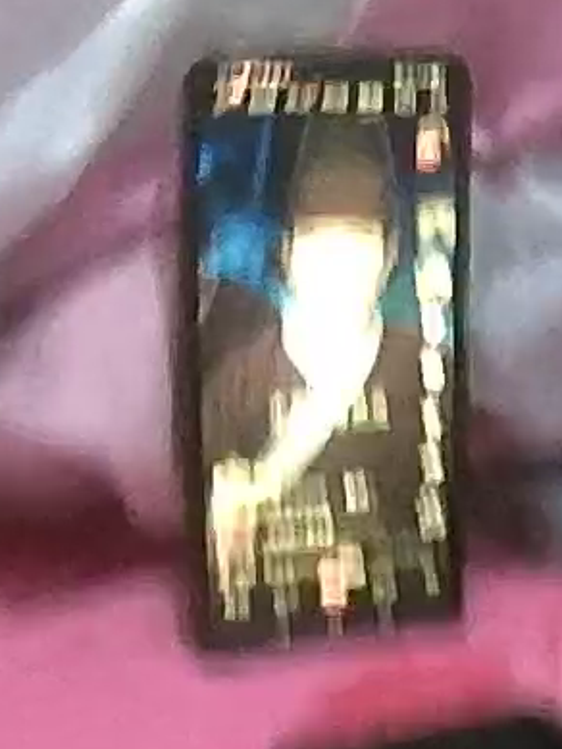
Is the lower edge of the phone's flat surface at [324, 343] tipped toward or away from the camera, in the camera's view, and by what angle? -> 3° away from the camera
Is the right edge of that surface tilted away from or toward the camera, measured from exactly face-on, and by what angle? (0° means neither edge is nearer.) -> 12° away from the camera
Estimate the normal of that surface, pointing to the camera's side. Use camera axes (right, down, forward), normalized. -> [0.19, 0.08, -0.98]
